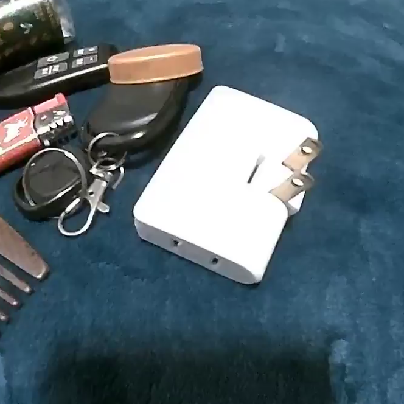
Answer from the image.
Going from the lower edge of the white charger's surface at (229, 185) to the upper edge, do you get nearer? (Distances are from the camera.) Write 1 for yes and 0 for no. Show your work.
Normal (right, down, forward): (0.09, -0.49, -0.87)
Result: 0
